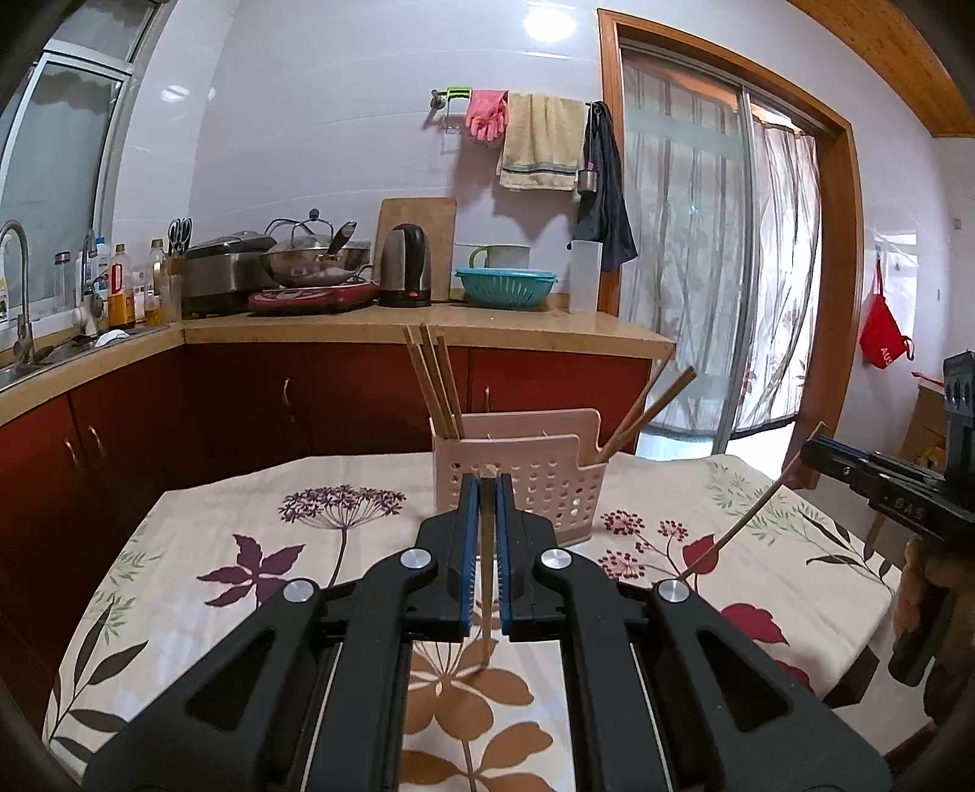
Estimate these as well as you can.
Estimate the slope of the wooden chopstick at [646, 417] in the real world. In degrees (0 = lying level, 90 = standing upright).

53 deg

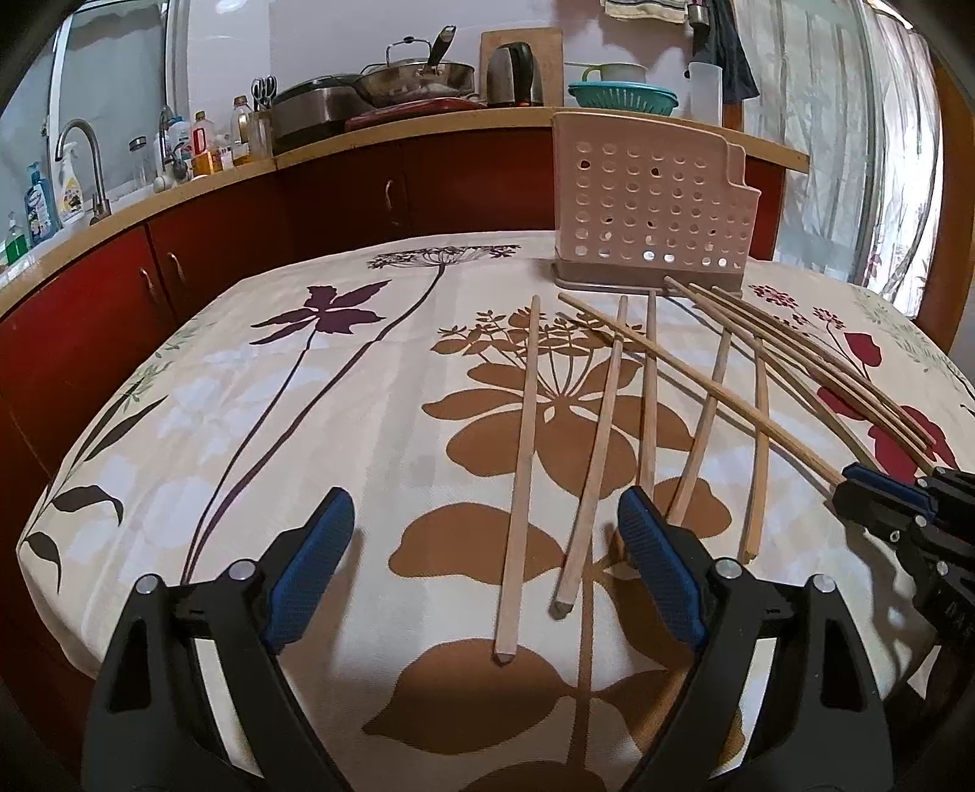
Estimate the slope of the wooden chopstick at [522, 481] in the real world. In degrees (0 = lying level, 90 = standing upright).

0 deg

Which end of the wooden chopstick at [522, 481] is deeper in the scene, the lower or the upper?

The upper end

